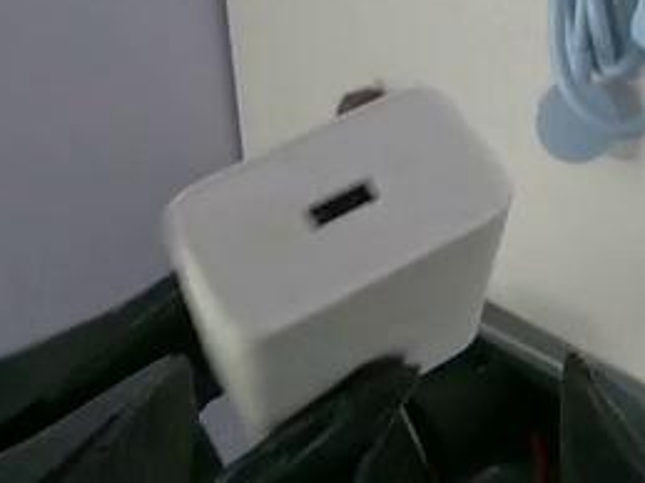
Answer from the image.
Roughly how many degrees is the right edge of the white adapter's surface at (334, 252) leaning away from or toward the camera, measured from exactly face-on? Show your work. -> Normal (right, down, forward): [-0.04, -0.45, -0.89]
Result: Toward by 2°.
